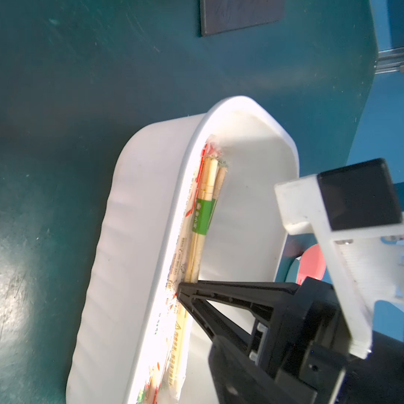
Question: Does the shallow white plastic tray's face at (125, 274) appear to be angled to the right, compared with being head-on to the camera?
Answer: No.

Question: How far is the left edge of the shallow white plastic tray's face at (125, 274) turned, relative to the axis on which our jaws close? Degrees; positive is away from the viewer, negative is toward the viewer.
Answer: 60

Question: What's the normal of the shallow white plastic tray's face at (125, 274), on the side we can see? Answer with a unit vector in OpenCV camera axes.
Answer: x=-0.59, y=-0.17, z=-0.79

